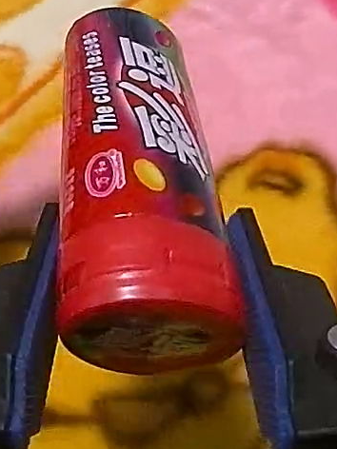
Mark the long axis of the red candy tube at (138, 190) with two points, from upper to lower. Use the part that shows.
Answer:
(127, 6) and (151, 373)
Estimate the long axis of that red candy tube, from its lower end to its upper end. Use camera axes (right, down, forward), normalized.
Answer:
x=-0.09, y=-0.78, z=0.62
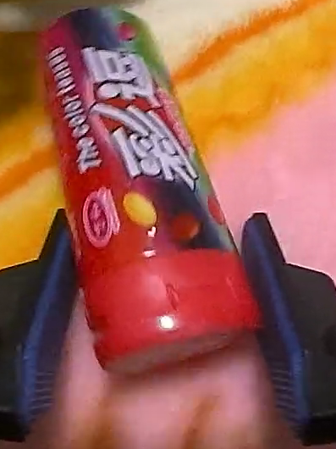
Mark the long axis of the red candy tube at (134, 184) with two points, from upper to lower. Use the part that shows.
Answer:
(78, 9) and (193, 356)
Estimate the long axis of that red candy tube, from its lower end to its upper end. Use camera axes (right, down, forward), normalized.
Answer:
x=-0.31, y=-0.87, z=0.39
